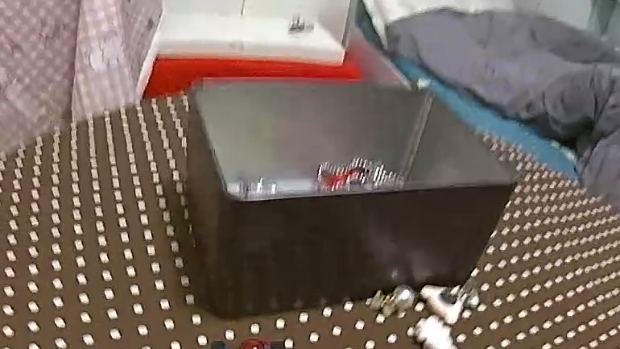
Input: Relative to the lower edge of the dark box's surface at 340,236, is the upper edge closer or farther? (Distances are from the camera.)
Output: closer
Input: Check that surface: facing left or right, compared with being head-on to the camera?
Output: right
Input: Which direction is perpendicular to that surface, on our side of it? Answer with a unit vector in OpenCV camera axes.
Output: (0.34, 0.57, -0.75)
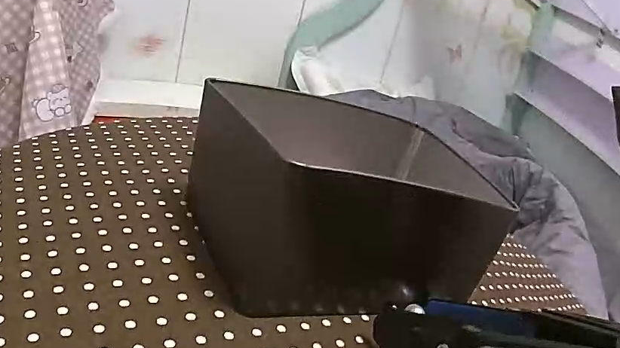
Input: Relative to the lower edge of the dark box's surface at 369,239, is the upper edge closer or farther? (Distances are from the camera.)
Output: closer
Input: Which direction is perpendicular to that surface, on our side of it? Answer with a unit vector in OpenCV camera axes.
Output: (0.45, 0.47, -0.76)
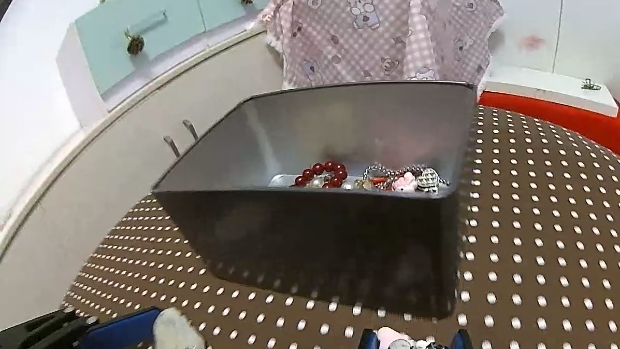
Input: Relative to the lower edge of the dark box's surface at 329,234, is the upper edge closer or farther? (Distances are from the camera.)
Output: closer
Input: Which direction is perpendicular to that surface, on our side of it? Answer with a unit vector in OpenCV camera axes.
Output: (-0.41, 0.60, -0.69)
